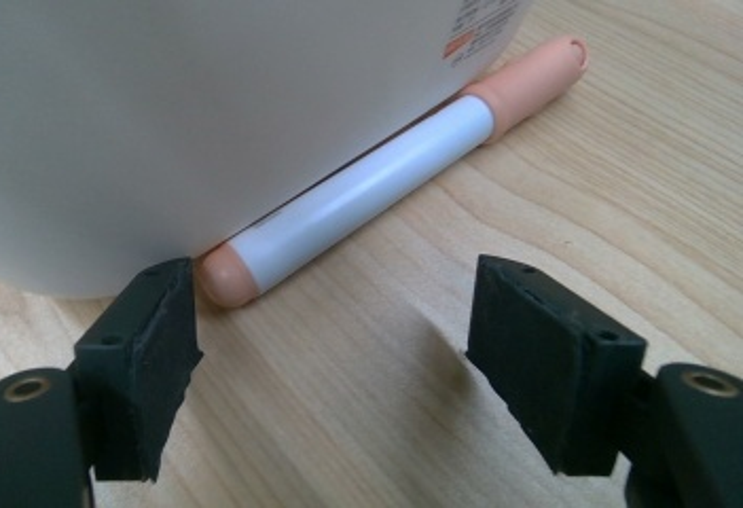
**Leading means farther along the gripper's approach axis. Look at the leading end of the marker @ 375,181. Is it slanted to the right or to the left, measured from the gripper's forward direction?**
right

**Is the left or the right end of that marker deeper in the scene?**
right

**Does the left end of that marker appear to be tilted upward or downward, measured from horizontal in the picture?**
down

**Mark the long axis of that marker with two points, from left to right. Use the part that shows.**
204,290 and 586,47

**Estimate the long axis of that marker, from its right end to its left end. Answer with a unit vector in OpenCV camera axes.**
x=-0.76, y=0.53, z=-0.38

